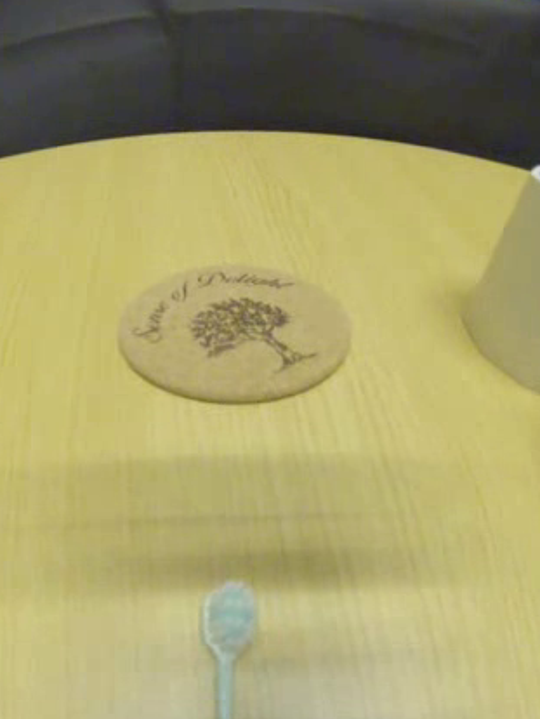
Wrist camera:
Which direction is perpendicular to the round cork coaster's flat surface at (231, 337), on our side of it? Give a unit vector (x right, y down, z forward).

x=0.07, y=-0.71, z=-0.71

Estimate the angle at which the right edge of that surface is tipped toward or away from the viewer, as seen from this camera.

1° away from the viewer

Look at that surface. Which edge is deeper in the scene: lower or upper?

the upper edge

